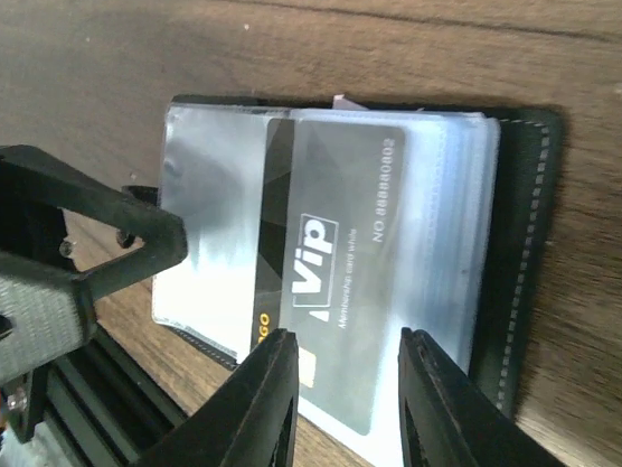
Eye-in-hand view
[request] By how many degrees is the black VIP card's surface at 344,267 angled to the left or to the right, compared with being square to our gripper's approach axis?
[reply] to the left by 40°
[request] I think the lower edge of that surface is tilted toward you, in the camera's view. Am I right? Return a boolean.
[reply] false
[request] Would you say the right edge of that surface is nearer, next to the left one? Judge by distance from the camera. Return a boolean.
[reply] true
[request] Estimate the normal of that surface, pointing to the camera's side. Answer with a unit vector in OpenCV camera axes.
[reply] [-0.68, 0.09, -0.73]
